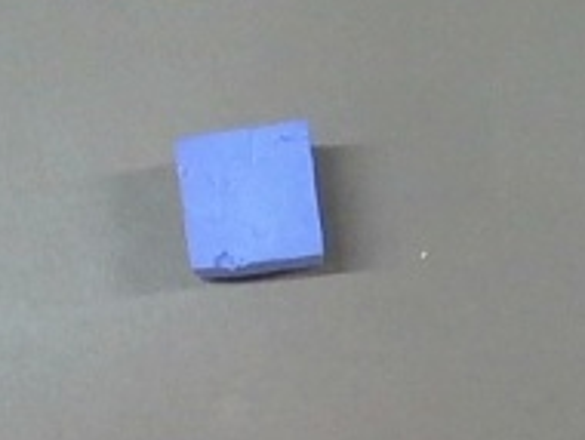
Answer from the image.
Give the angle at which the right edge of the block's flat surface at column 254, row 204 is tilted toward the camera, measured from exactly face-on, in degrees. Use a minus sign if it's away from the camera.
4
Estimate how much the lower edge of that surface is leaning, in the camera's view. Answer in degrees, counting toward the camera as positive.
5
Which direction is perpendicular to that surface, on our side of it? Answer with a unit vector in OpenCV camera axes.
(-0.04, -0.08, -1.00)
